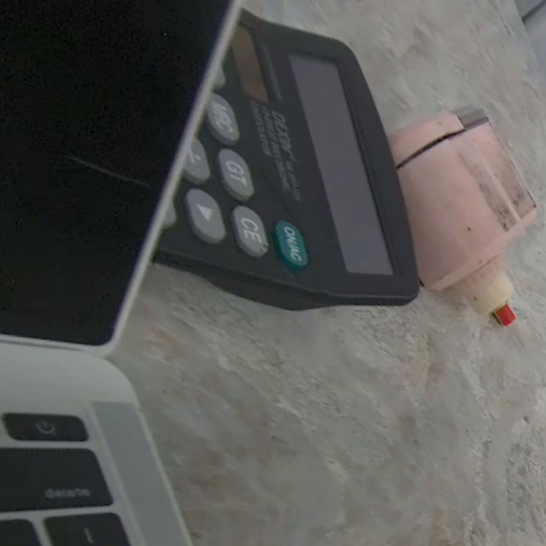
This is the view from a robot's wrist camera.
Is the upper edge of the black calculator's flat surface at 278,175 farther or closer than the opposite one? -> farther
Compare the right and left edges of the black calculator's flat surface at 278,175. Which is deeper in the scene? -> the right edge
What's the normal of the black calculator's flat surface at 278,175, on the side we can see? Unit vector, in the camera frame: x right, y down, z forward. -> [0.40, -0.53, -0.75]
